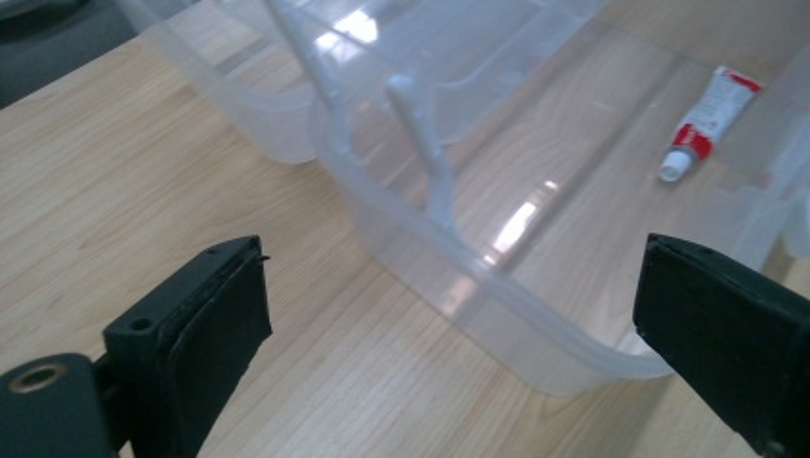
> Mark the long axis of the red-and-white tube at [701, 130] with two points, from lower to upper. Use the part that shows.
[665, 182] and [743, 72]
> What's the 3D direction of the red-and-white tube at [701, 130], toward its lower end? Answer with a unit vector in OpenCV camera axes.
x=-0.66, y=0.68, z=-0.32
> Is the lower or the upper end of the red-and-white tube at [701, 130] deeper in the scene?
upper
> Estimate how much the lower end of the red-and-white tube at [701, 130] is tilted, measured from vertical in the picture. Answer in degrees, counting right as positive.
-35
